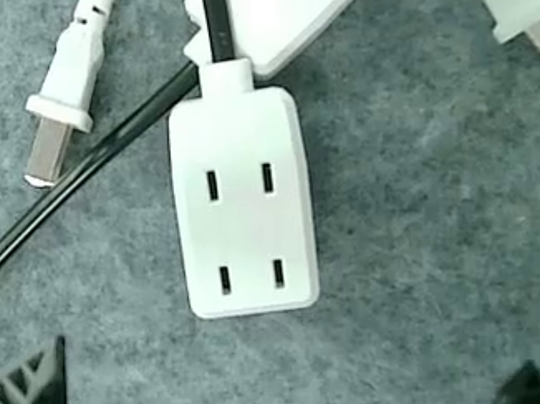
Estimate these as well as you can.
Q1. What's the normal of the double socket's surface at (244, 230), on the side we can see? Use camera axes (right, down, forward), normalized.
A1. (0.11, 0.12, -0.99)

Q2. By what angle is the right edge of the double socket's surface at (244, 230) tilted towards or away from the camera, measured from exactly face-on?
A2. 4 deg away

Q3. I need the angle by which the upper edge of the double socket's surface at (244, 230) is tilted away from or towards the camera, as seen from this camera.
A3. 9 deg towards

